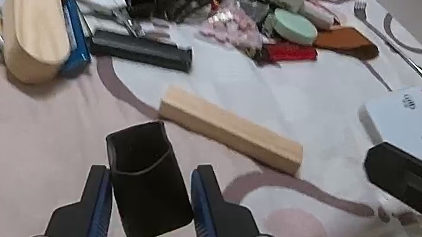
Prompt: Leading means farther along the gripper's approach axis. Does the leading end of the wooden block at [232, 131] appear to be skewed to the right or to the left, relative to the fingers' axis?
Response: left

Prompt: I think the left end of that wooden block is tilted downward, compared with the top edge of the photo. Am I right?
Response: no

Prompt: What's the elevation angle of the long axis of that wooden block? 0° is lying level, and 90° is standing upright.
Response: 3 deg

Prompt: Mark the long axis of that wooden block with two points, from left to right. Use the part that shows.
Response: [162, 98] and [301, 163]

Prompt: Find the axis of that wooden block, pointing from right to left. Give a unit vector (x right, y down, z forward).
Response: [-0.91, -0.42, -0.03]

